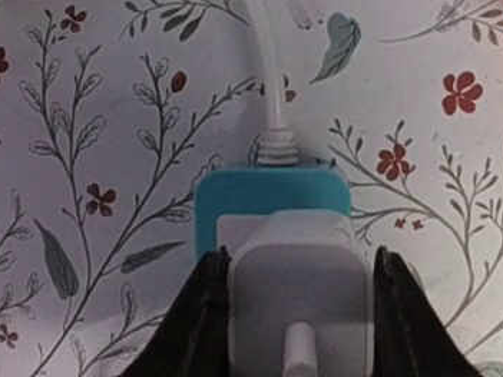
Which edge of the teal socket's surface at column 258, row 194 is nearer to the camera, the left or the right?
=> the right edge
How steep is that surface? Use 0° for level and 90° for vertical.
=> 0 deg
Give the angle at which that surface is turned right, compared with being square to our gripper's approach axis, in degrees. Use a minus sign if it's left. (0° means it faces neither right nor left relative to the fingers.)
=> -4
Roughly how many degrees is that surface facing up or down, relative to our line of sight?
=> 6 deg down
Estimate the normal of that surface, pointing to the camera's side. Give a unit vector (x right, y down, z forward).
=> x=-0.16, y=0.09, z=-0.98
